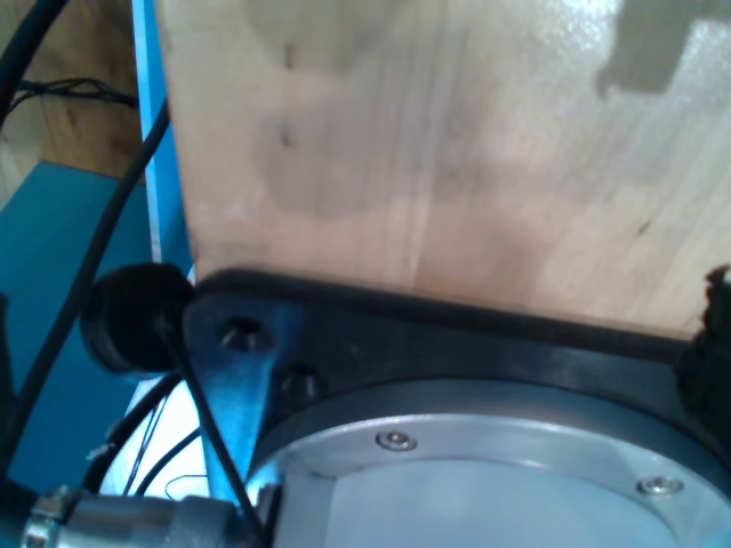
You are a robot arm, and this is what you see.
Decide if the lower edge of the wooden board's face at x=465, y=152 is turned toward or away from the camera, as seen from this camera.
away
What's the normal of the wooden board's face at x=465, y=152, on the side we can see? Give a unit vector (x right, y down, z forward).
[-0.14, 0.70, -0.70]
